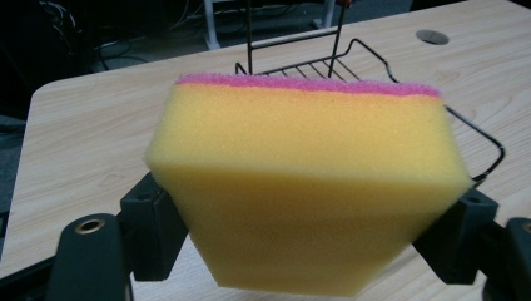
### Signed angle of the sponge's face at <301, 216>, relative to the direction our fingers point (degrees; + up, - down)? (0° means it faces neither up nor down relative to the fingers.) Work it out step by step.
Normal (right, down, forward): x=-0.10, y=0.76, z=-0.64
Fingers: x=0.00, y=-0.30, z=0.95
Result: -33

